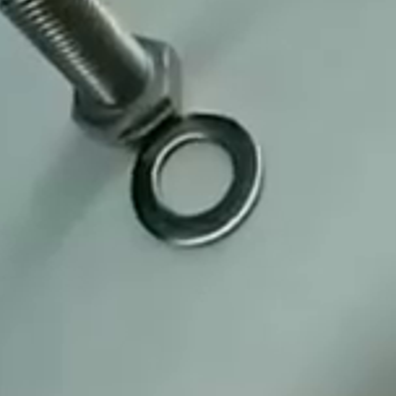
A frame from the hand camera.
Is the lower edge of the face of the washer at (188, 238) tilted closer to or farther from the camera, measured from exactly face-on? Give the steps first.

Normal (right, down, forward): x=-0.30, y=-0.30, z=-0.91
Result: closer to the camera

